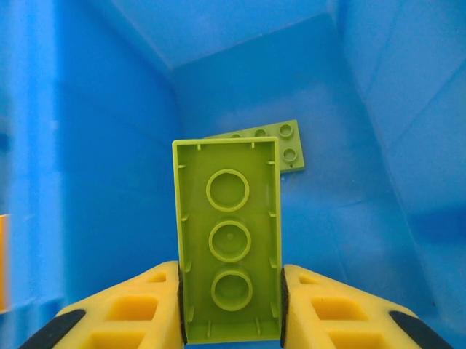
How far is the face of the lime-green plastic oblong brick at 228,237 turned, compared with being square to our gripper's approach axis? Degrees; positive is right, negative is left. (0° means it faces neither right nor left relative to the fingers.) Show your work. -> Normal (right, down, forward): [0.00, 0.02, -1.00]
Fingers: [0.01, -0.44, 0.90]
Result: 1
